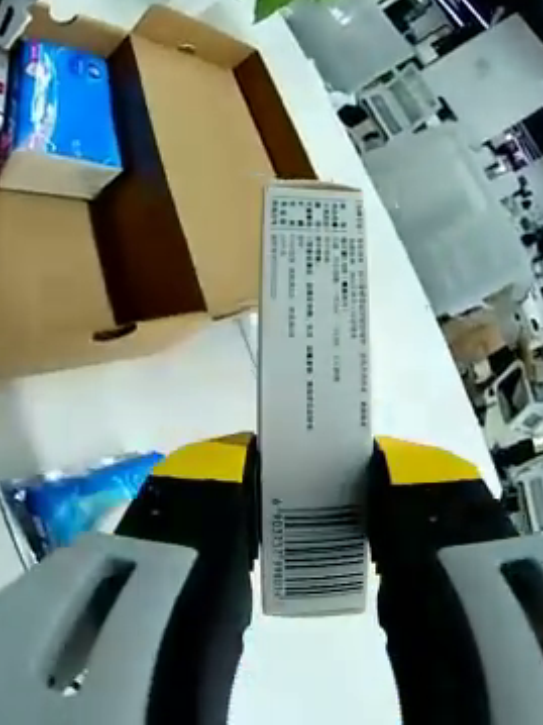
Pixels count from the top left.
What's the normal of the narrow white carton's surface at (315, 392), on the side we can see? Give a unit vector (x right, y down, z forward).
(0.06, 0.02, -1.00)

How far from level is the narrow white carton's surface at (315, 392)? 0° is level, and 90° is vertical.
48°

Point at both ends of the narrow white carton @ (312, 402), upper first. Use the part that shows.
(309, 184) and (313, 615)

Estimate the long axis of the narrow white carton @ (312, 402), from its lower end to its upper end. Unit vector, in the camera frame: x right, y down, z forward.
(0.00, -1.00, -0.02)

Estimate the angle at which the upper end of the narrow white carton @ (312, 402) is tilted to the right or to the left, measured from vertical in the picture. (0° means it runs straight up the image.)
0°

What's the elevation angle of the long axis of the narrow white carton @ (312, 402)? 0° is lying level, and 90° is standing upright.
18°

